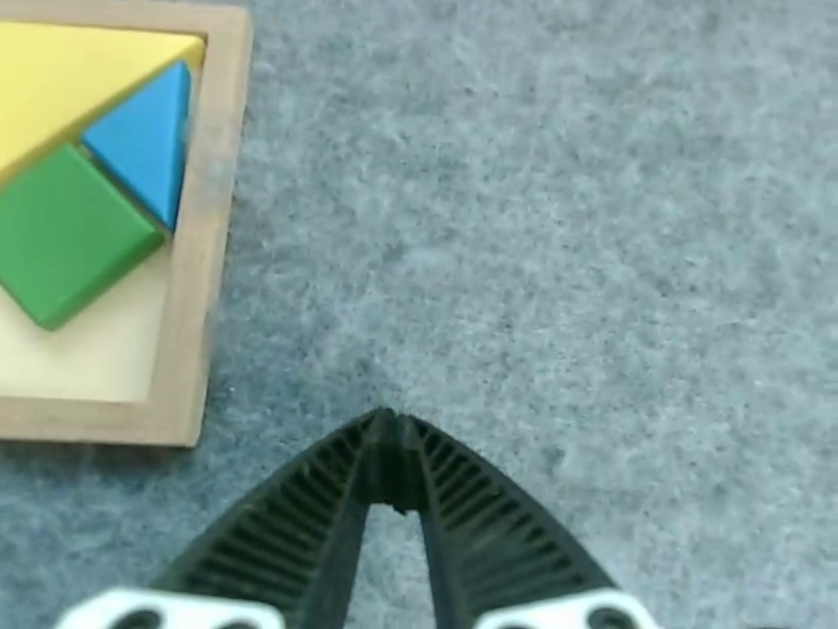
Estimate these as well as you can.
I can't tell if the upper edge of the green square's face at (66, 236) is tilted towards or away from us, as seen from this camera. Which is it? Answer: Away
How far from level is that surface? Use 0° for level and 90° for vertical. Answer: 1°
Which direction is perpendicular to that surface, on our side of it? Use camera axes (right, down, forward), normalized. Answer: x=0.04, y=-0.27, z=-0.96
